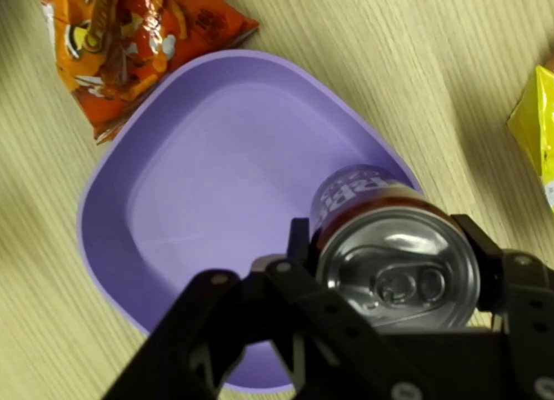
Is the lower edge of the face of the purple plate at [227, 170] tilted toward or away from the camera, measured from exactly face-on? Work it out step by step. Normal (right, down, forward): (-0.12, 0.23, -0.97)
Result: away
